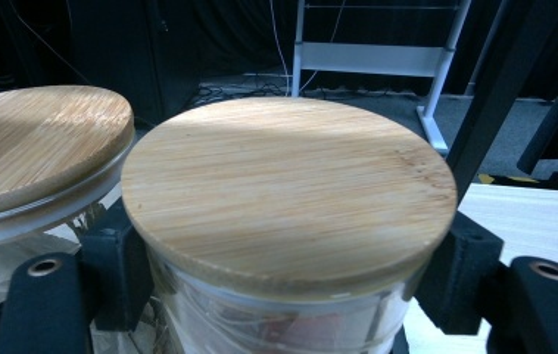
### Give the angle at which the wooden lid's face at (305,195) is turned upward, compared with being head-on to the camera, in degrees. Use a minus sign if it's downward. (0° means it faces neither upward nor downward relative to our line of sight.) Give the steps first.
Normal (right, down, forward): (0.06, -0.79, -0.61)
Result: 50

